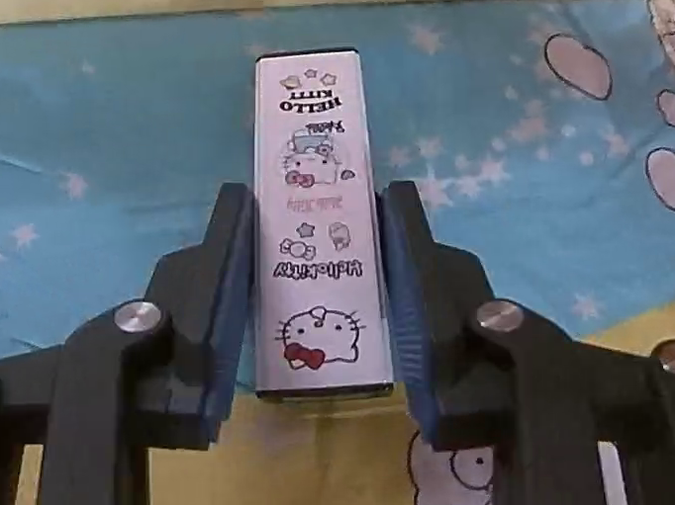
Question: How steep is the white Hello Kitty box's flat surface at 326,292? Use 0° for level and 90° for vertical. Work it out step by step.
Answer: Normal (right, down, forward): (-0.05, -0.25, -0.97)
Up: (0.10, -0.36, -0.93)
Result: 11°

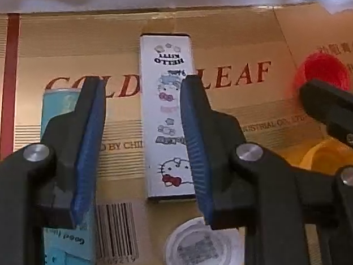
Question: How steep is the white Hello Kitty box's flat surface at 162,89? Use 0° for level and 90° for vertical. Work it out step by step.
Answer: Normal (right, down, forward): (0.14, -0.31, -0.94)
Up: (0.18, -0.32, -0.93)
Result: 3°

